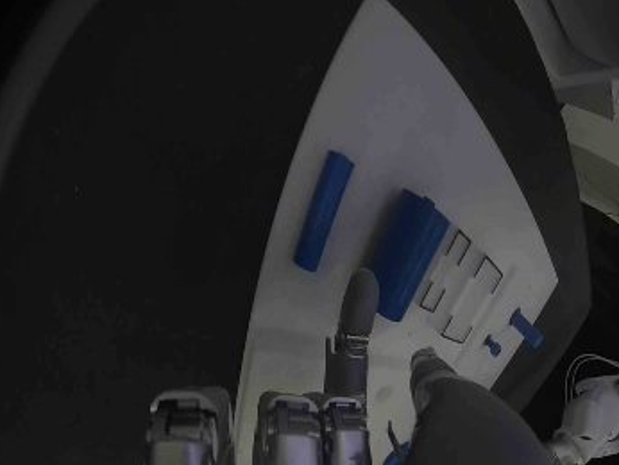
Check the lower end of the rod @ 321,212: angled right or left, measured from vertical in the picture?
left
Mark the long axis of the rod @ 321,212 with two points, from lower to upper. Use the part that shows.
302,269 and 343,155
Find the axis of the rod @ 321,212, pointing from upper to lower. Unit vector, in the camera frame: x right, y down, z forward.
(-0.36, 0.91, 0.18)
